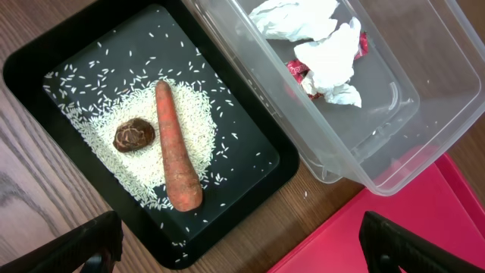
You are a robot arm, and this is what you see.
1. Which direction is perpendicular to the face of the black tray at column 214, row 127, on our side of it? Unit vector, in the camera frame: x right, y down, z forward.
(0.17, -0.04, -0.98)
